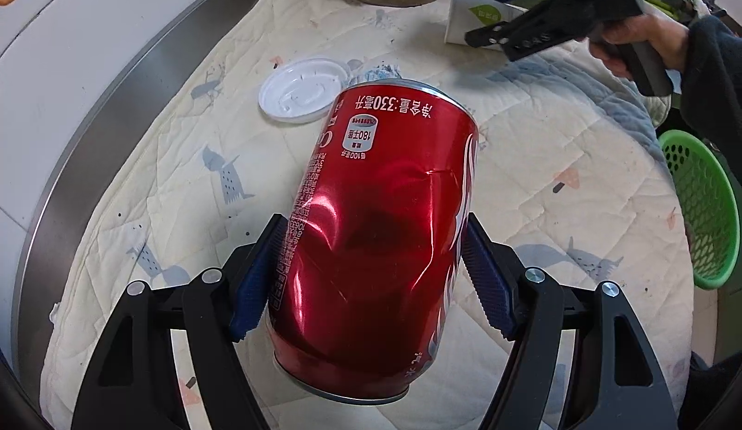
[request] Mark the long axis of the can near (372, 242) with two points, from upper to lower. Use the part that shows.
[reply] (406, 79) and (334, 400)
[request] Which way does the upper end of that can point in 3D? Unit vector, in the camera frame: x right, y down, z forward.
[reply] x=0.21, y=-0.96, z=0.19
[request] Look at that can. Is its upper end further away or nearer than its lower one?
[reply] Further away.
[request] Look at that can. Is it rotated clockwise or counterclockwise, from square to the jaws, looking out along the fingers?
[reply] CW.
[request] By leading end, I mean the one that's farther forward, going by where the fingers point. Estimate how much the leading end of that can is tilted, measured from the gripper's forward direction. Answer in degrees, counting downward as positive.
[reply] -49
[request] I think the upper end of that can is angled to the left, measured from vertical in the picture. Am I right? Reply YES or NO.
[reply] NO
